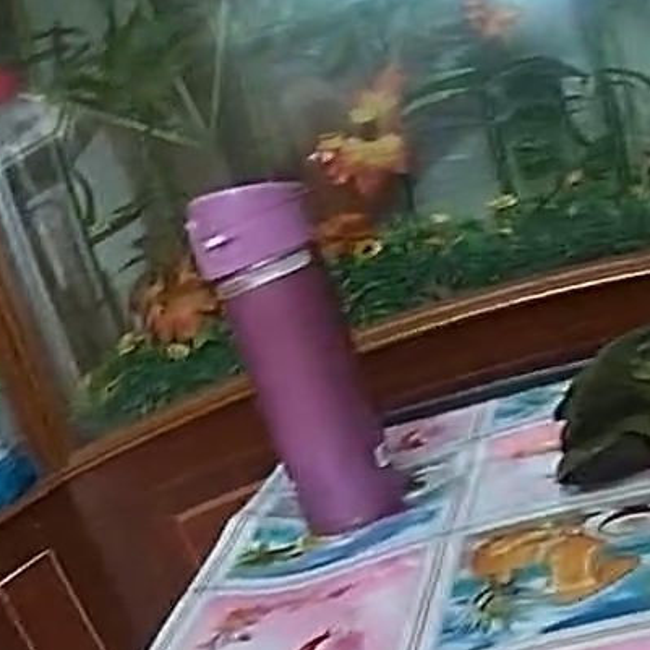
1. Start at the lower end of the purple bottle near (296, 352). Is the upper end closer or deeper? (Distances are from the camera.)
closer
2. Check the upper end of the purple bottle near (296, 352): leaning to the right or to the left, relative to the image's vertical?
left
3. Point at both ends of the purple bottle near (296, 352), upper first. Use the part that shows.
(238, 180) and (359, 527)
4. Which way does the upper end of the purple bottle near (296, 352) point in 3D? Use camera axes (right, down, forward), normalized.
x=-0.34, y=-0.93, z=-0.13
